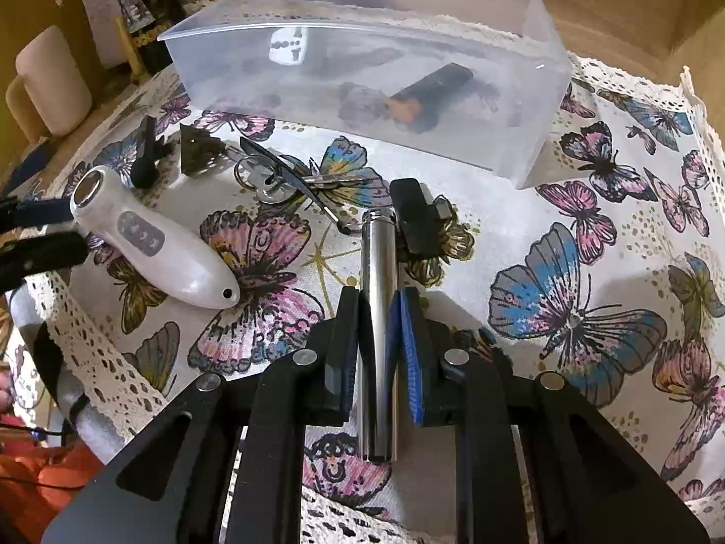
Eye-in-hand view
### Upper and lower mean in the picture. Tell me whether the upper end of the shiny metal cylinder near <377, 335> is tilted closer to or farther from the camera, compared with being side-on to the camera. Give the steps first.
Ends: upper <377, 208>; lower <376, 460>
Axis, lower to upper (right, down, forward): x=0.02, y=-0.91, z=0.42
Result: farther

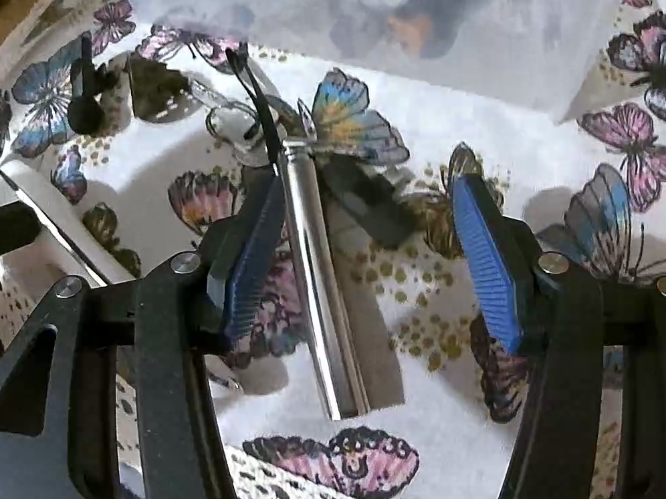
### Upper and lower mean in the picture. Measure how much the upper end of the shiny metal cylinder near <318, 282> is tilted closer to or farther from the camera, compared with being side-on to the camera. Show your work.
Ends: upper <296, 142>; lower <346, 419>
Axis, lower to upper (right, down, forward): x=-0.17, y=-0.95, z=0.26
Result: farther by 13 deg

